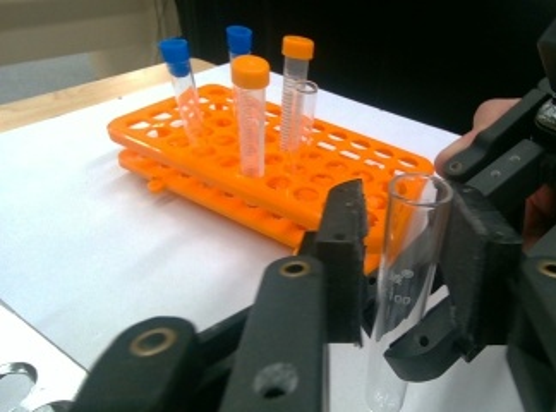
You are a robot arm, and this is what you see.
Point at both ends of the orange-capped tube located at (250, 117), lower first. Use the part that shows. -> (253, 175) and (247, 55)
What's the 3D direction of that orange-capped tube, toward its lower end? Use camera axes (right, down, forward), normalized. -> [-0.01, 0.66, 0.75]
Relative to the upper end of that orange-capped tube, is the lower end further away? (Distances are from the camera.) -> Yep
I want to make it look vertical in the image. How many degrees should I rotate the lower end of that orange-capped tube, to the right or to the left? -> Turn it 3 deg left
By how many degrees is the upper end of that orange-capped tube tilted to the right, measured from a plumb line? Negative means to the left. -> 0
